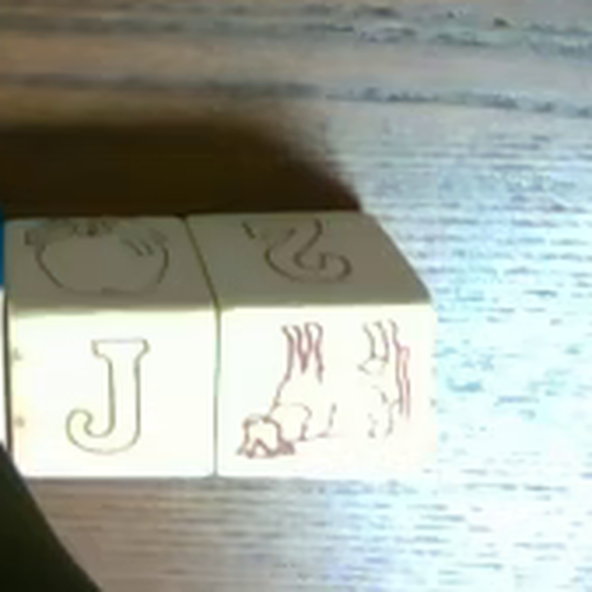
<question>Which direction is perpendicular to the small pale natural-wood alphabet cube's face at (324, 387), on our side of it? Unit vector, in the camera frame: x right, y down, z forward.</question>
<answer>x=0.26, y=0.52, z=-0.81</answer>
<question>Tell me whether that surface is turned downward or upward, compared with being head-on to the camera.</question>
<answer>Down</answer>
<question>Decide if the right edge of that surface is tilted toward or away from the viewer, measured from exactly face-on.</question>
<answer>Away</answer>
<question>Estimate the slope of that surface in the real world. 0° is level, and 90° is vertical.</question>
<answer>3 deg</answer>
